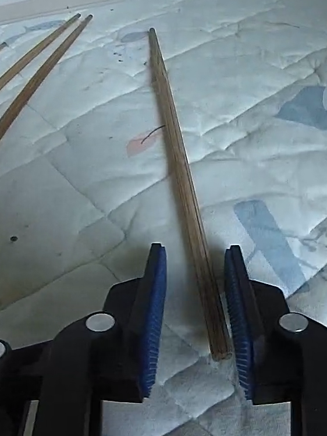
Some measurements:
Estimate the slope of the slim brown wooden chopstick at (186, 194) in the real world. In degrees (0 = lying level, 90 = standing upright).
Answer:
0°
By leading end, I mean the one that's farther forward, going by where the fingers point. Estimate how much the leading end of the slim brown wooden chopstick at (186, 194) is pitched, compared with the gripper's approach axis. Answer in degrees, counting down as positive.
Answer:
-31
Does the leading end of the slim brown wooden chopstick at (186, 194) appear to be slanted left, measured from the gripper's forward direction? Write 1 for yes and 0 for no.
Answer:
1
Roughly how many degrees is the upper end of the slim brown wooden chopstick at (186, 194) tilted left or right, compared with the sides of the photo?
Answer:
left by 13°
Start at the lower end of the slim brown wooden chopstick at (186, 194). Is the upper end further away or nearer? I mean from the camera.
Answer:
further away
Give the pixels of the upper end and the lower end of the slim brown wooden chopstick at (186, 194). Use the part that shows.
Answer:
(150, 28) and (223, 358)
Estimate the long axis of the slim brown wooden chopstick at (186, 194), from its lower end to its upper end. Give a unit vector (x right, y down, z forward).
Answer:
[-0.13, -0.80, 0.59]
